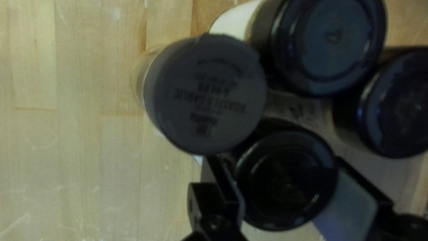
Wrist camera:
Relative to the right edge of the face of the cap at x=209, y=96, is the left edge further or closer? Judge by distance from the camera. closer
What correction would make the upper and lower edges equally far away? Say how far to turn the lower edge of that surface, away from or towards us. turn it 2° towards us
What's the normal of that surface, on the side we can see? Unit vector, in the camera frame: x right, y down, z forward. [0.24, 0.10, -0.97]
